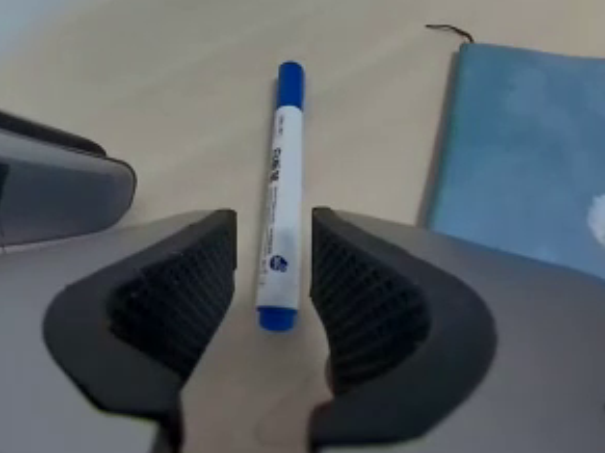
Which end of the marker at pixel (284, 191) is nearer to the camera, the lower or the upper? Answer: Lower.
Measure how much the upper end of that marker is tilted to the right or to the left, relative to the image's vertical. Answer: 3 degrees right.
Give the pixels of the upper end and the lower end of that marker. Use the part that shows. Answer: (290, 63) and (275, 331)
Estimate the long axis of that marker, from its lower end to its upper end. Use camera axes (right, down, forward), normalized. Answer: [0.02, -0.95, 0.30]
